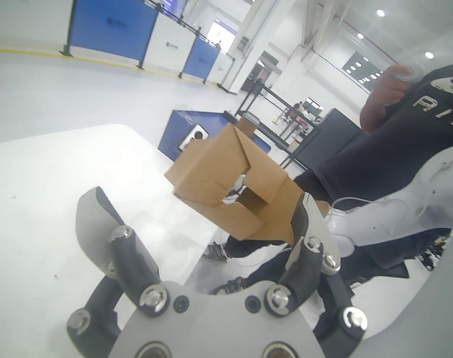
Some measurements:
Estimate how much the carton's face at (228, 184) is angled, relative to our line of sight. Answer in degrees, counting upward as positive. -6
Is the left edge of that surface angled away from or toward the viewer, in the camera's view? toward
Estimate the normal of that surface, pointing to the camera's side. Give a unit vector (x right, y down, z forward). [0.32, 0.07, -0.94]
